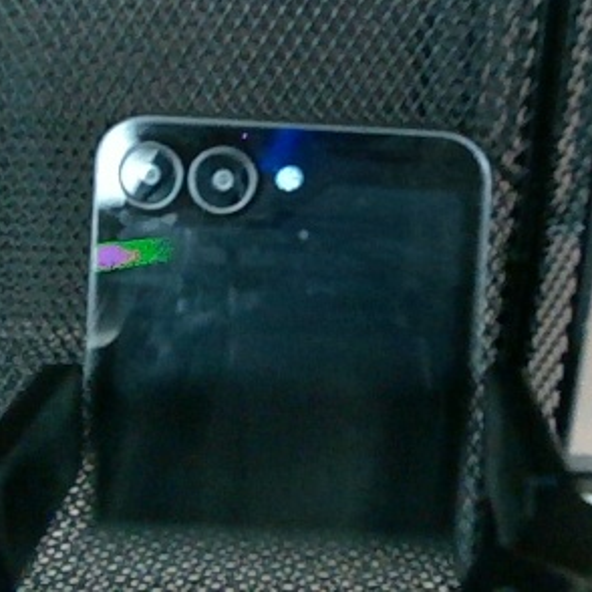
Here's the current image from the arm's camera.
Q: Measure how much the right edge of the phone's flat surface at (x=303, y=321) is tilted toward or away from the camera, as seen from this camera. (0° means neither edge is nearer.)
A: 0 degrees.
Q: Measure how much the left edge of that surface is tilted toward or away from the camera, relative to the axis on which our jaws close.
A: Toward by 2 degrees.
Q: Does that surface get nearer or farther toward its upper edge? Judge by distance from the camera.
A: Nearer.
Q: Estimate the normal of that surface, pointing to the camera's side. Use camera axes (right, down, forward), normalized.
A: [-0.02, 0.24, -0.97]
